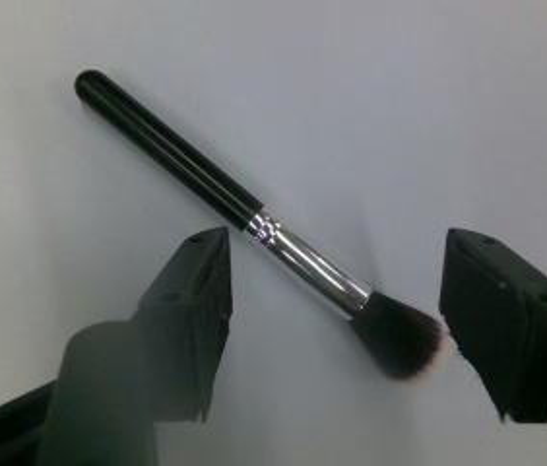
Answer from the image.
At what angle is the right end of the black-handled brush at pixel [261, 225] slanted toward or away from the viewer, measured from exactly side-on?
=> Toward by 2 degrees
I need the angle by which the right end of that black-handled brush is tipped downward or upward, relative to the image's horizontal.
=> Down by 39 degrees
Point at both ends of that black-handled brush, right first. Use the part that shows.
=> [431, 361] and [77, 78]
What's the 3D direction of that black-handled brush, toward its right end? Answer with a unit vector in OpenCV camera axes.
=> (0.78, 0.63, 0.00)
